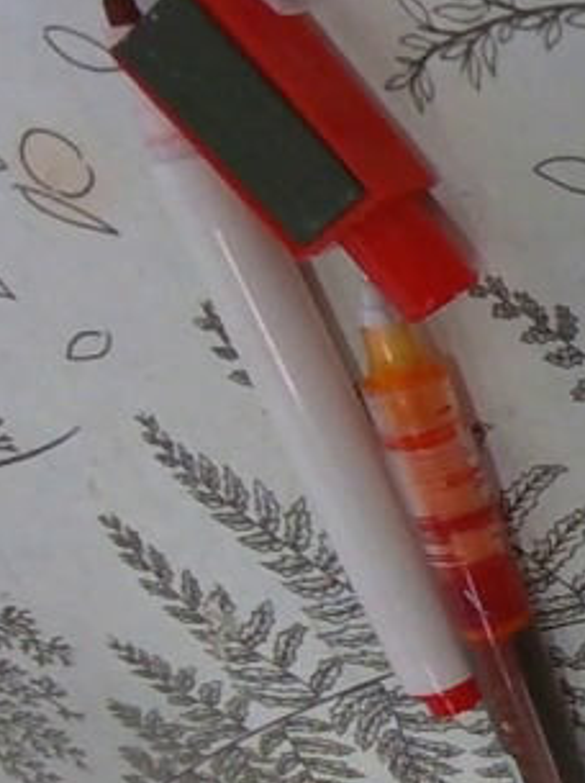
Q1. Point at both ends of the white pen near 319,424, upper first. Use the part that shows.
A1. 148,78 and 460,712

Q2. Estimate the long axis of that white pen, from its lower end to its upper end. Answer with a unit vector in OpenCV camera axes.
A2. (-0.35, -0.92, -0.19)

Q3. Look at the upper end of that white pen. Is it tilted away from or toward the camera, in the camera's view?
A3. toward the camera

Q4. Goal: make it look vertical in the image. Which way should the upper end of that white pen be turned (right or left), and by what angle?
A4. turn it right by 26°

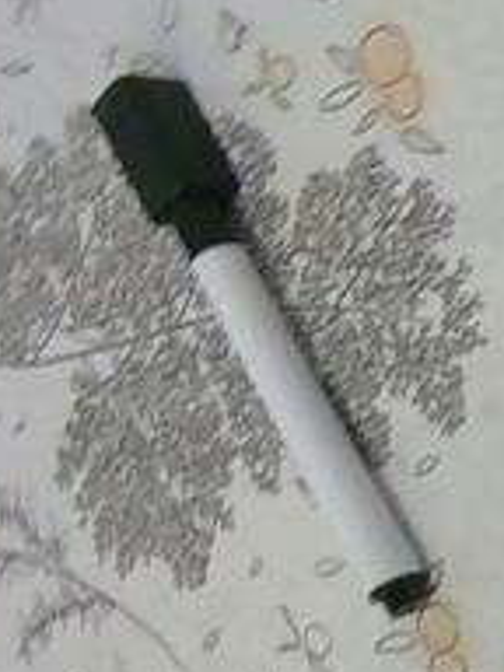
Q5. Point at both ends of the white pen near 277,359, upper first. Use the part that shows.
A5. 122,76 and 416,610

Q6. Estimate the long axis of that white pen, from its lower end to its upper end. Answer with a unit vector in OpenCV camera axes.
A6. (-0.38, -0.83, 0.41)

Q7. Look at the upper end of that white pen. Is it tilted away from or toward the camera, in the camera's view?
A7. away from the camera

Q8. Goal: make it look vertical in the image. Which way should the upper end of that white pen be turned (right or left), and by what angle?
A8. turn it right by 29°

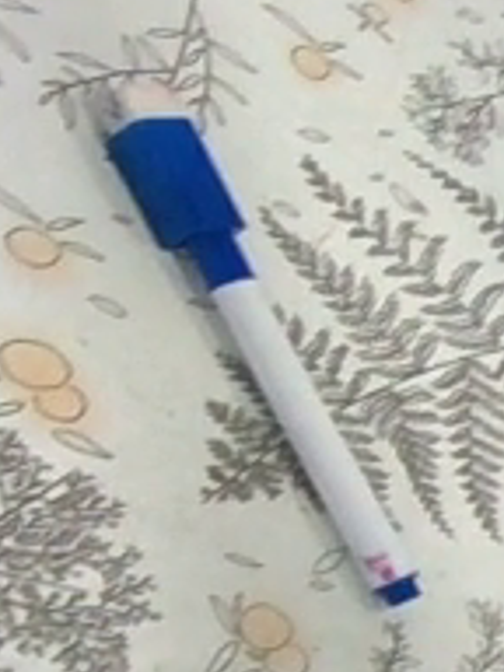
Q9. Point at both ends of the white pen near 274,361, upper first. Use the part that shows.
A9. 123,87 and 406,602

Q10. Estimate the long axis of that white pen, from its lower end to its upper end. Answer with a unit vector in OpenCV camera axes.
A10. (-0.40, -0.90, 0.18)

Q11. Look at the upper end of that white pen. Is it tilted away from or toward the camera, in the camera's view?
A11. away from the camera

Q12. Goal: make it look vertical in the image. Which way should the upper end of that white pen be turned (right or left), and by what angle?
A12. turn it right by 29°

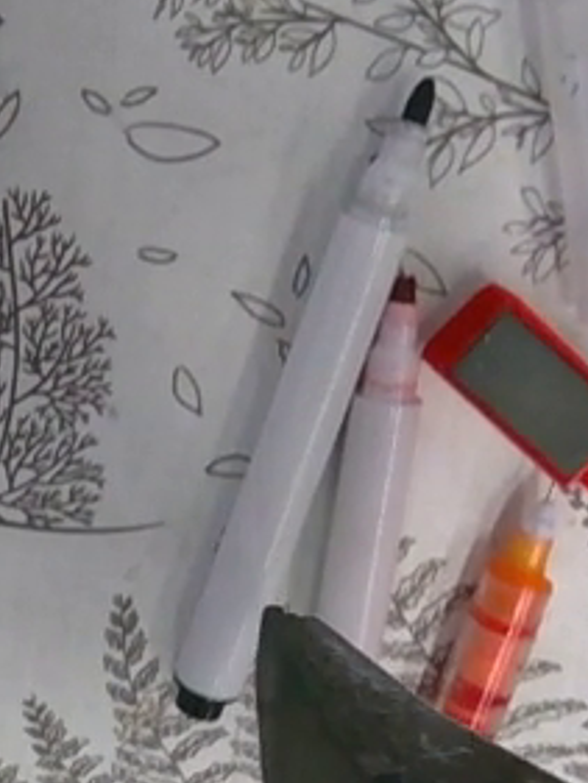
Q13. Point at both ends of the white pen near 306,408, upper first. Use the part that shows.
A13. 428,81 and 191,716

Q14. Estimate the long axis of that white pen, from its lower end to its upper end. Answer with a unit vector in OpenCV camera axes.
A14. (0.33, -0.92, -0.21)

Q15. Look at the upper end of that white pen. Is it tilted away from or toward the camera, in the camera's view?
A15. toward the camera

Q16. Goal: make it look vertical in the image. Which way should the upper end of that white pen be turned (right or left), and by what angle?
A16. turn it left by 21°

